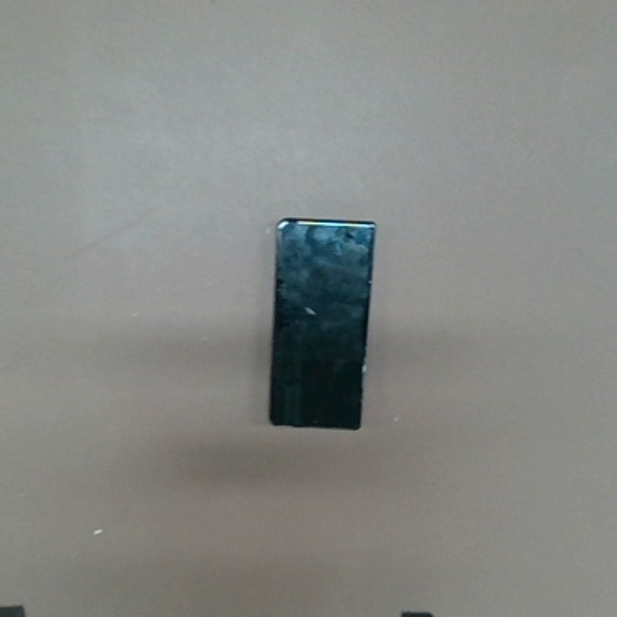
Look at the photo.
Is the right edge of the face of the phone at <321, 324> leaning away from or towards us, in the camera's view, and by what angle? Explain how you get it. Normal (right, down, forward): (0.07, 0.10, -0.99)
Result: Away by 5°
